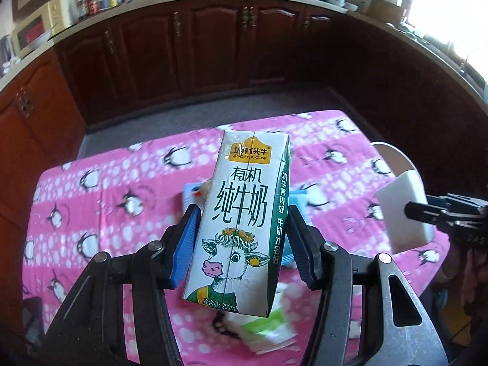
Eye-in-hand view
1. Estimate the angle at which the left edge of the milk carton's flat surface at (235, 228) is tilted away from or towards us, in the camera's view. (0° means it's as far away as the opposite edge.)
away by 7°
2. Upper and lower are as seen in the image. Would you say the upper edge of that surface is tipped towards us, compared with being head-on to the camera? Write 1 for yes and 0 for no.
0
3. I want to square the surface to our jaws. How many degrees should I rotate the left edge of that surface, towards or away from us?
turn it towards us by 6°
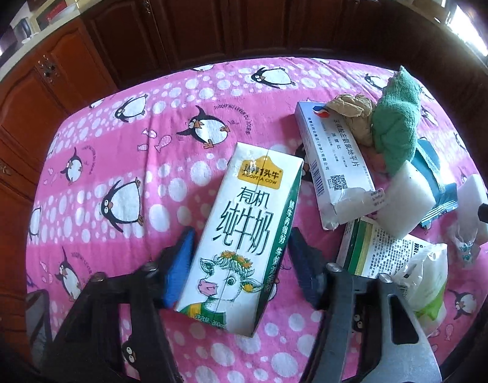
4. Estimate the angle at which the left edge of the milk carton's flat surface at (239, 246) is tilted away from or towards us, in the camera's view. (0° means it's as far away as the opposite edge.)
away by 2°
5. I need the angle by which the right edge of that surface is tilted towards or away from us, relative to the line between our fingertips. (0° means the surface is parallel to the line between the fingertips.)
towards by 2°
